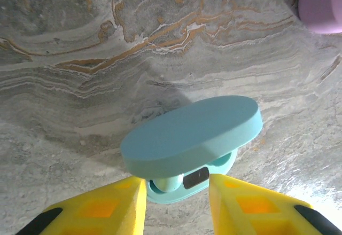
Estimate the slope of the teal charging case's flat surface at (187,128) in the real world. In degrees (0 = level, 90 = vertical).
88 degrees
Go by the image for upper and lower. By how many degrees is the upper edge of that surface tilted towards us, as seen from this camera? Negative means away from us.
-64
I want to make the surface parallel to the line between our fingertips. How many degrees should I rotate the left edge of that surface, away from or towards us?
turn it towards us by 16 degrees
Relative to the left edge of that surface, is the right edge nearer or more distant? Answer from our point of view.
nearer
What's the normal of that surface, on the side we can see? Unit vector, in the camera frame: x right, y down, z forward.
x=-0.30, y=-0.88, z=-0.36
